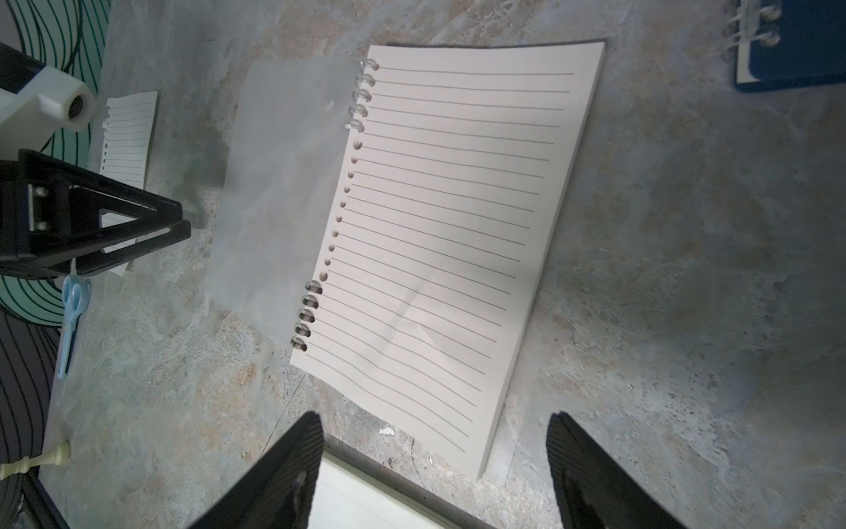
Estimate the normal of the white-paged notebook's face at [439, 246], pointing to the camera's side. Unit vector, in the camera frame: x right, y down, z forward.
(-0.45, -0.07, -0.89)
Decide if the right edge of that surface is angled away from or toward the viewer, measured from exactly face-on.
toward the viewer
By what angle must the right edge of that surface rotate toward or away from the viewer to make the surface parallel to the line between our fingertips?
turn it away from the viewer by 25 degrees
